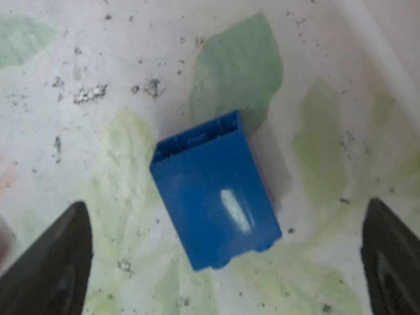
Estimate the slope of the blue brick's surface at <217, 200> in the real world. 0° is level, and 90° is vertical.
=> 3°.
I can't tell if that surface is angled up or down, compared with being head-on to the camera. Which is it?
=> Down.
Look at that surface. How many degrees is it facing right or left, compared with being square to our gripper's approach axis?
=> Right by 4°.
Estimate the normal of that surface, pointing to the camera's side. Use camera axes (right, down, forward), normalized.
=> [0.01, 0.48, -0.88]
